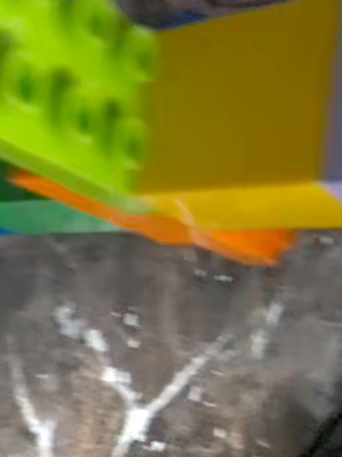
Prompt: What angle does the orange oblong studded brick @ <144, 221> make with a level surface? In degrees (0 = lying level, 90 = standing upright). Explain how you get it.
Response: Ends: right <287, 262>; left <7, 181>
Axis, left to right (right, down, forward): [0.74, 0.21, 0.64]
Up: [0.86, -0.01, -0.50]
Result: 18 degrees

